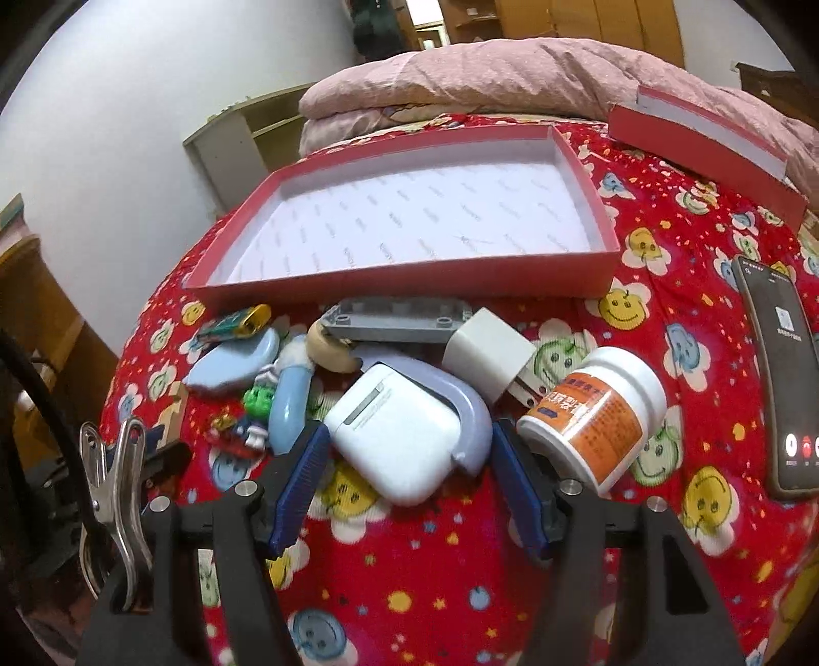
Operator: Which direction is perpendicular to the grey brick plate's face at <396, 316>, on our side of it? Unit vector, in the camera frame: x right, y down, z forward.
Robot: [-0.09, -0.86, -0.51]
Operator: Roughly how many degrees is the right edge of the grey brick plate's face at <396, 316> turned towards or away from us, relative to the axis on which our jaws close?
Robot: towards us by 5°
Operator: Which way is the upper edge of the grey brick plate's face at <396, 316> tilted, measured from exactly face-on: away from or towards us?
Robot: away from us
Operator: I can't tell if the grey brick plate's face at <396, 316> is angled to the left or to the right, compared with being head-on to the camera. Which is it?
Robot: to the left
